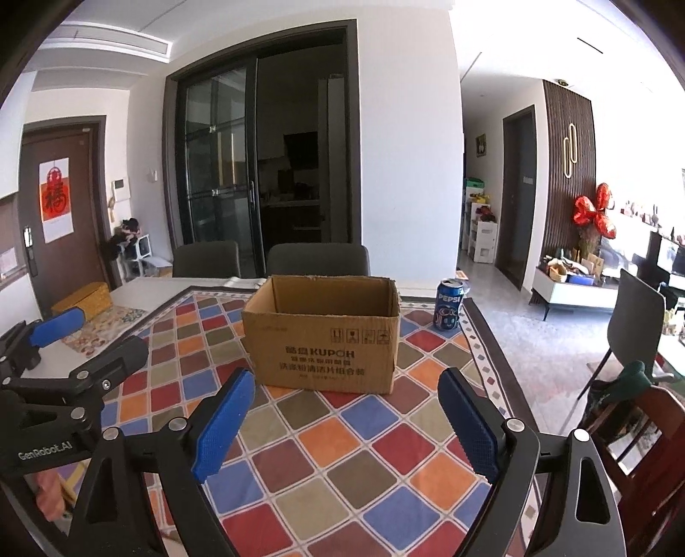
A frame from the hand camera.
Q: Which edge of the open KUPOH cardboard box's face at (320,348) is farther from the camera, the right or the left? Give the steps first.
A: Normal (right, down, forward): (-0.11, 0.38, -0.92)
Result: left
